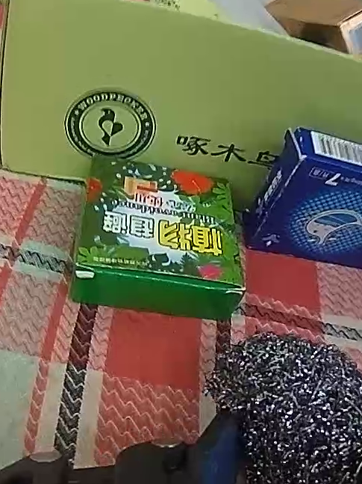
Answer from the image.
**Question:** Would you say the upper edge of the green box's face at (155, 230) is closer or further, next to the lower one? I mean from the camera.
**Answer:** Further

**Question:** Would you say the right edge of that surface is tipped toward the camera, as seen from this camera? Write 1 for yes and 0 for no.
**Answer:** 0

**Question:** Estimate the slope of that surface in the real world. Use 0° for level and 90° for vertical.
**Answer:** 2 deg

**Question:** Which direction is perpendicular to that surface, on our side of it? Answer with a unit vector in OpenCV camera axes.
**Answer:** (0.25, -0.68, -0.69)

